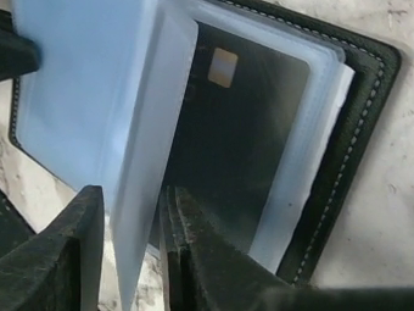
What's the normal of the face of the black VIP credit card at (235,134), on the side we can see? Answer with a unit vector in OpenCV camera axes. [-0.60, 0.23, -0.77]
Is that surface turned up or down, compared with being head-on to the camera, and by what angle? down by 14 degrees
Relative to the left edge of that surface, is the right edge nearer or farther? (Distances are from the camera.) nearer
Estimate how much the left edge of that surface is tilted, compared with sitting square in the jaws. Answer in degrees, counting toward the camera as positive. -42
